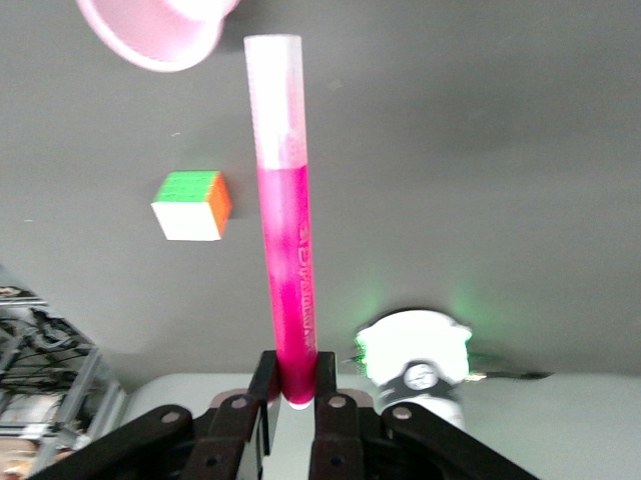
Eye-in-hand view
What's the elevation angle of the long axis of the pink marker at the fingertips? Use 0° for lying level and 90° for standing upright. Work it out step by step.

Ends: upper 273,35; lower 298,408
Axis, lower to upper (right, down, forward): [-0.03, -0.94, -0.34]
Up: [-0.07, 0.72, -0.69]
Result: 26°.

